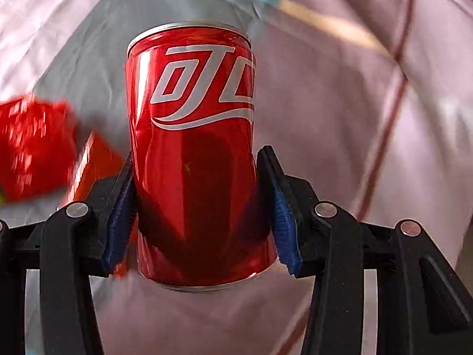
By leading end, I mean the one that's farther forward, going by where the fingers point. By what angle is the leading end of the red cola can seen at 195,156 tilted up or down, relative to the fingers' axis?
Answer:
up by 62 degrees
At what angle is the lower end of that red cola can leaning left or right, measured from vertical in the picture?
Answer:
right by 5 degrees
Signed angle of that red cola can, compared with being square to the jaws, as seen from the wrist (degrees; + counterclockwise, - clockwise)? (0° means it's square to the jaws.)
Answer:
6
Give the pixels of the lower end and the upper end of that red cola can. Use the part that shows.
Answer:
207,287 and 185,22
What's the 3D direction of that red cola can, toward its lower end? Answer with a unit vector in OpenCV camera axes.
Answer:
(0.09, 0.99, 0.10)
